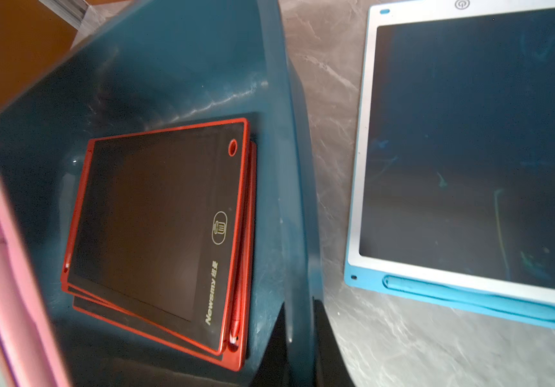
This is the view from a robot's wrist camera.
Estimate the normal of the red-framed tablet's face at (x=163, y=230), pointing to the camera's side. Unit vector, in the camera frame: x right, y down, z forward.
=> (-0.46, -0.15, -0.87)
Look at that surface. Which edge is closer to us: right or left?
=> right
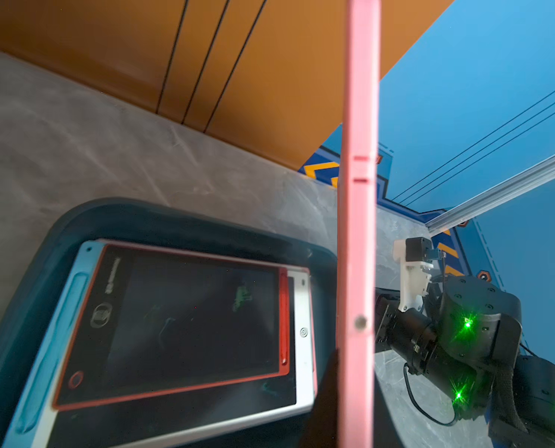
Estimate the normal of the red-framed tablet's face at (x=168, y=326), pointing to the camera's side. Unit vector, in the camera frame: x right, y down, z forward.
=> (0.47, -0.43, -0.77)
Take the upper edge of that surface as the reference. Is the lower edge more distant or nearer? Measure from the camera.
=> nearer
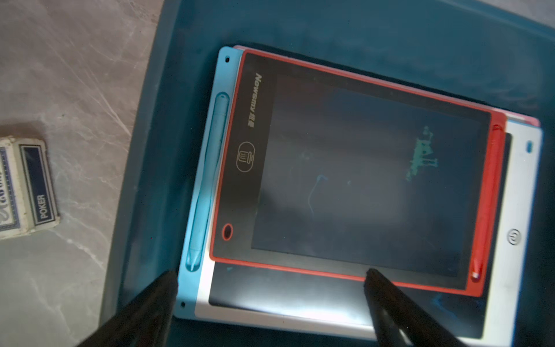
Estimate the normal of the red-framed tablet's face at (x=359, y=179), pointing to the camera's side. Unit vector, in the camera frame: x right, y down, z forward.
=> (0.13, 0.01, -0.99)
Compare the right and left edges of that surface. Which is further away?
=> right
